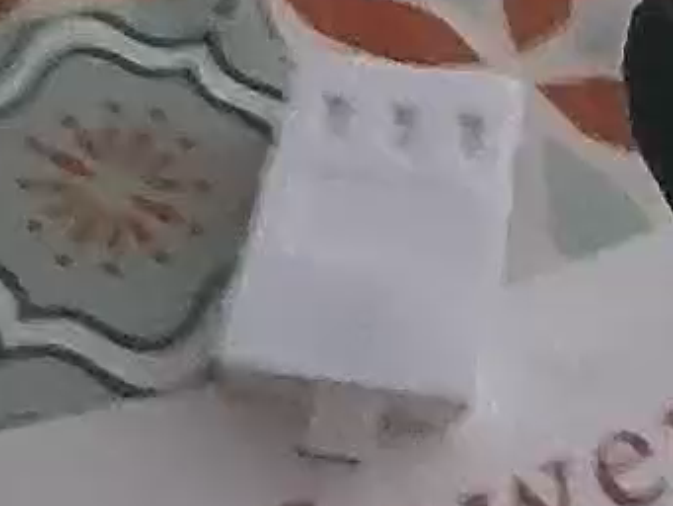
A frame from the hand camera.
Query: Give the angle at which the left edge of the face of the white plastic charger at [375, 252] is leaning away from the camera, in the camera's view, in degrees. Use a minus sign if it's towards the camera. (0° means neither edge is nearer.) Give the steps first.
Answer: Normal (right, down, forward): x=0.05, y=-0.47, z=-0.88
Result: -5
